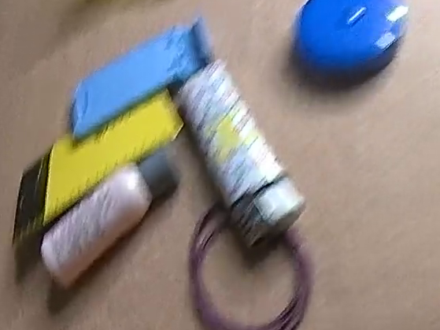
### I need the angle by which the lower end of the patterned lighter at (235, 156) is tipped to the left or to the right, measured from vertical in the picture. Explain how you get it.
Ends: lower (281, 237); upper (195, 71)
Result: right by 27 deg

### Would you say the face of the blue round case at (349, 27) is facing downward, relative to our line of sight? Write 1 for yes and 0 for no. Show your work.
Normal (right, down, forward): (-0.31, -0.43, -0.85)
Result: 0

